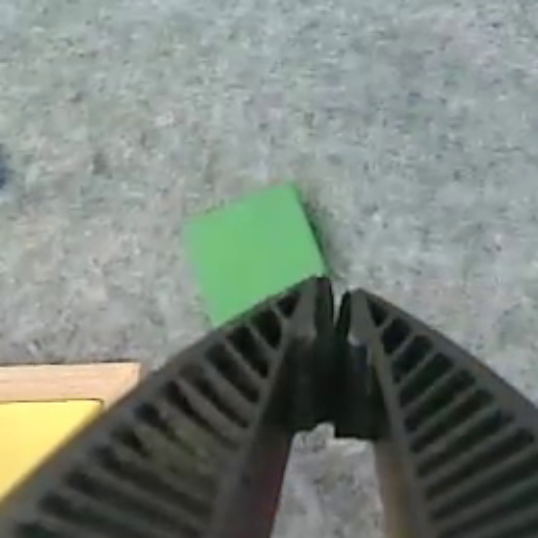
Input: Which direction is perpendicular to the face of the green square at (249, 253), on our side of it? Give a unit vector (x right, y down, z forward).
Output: (-0.26, -0.31, -0.92)
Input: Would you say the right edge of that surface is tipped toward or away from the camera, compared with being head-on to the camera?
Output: toward
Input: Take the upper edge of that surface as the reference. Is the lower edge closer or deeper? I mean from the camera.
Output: closer
